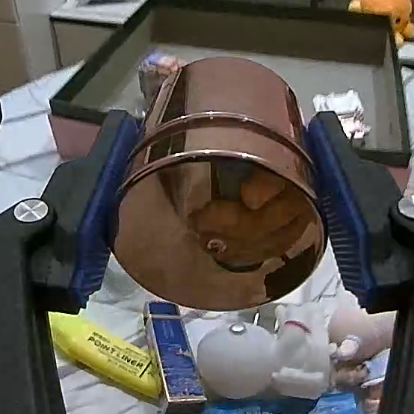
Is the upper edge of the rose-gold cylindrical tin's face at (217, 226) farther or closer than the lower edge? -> closer
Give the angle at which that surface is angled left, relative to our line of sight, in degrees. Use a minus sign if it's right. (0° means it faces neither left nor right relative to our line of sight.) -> 2
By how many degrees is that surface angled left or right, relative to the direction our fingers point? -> left by 1 degree
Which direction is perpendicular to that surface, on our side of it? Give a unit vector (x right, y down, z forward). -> (-0.05, 0.53, -0.85)
